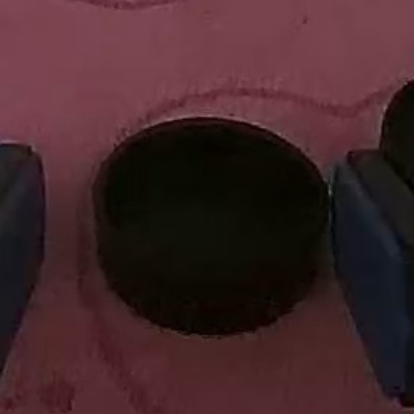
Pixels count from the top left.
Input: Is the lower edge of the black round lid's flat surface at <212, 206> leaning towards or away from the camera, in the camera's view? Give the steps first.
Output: Normal (right, down, forward): x=0.00, y=-0.55, z=-0.83
Result: towards
